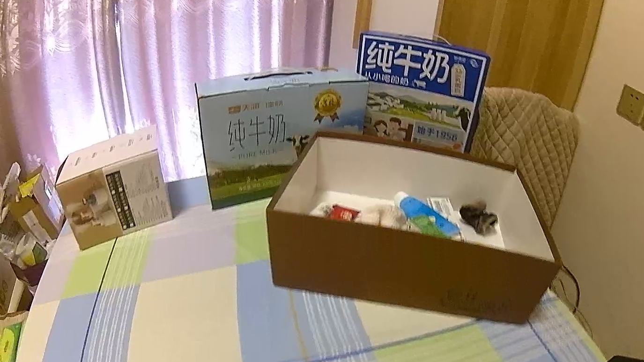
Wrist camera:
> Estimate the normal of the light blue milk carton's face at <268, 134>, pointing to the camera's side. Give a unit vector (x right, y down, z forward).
x=0.36, y=0.47, z=-0.80
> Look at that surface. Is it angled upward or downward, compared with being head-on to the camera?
Downward.
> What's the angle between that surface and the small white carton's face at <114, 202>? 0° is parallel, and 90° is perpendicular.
4 deg.
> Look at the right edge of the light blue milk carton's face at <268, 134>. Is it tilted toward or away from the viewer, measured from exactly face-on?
Away from the viewer.
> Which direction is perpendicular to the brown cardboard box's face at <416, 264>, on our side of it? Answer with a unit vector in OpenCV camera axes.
x=-0.22, y=0.48, z=-0.85
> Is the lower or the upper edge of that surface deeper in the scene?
The lower edge.
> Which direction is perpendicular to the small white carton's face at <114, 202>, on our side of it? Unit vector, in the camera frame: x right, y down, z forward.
x=0.42, y=0.47, z=-0.78
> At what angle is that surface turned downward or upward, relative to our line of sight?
Downward by 29 deg.
